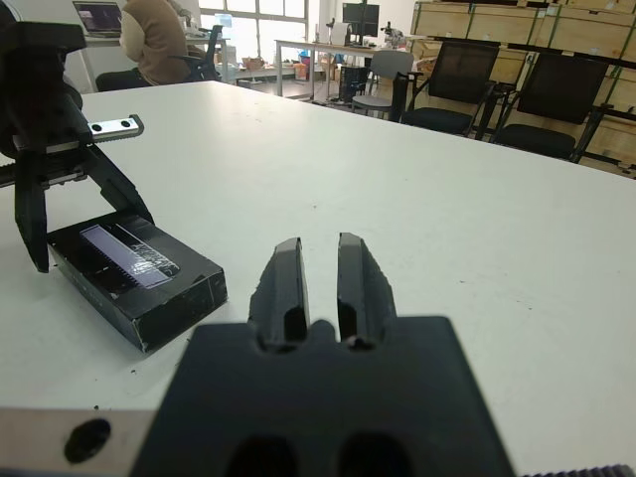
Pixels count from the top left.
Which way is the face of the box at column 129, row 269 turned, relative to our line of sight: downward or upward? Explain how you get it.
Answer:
Normal (right, down, forward): x=0.06, y=-0.81, z=-0.58
Result: Upward.
